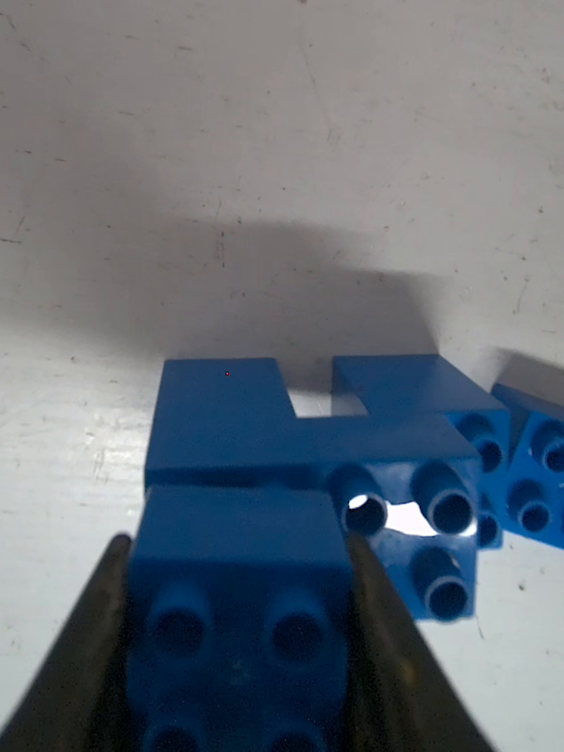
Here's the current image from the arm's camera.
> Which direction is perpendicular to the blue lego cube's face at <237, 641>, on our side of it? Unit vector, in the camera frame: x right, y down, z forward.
[0.12, 0.00, -0.99]
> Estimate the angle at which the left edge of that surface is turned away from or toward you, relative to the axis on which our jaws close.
2 degrees toward
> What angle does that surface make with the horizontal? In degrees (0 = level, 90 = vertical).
20 degrees
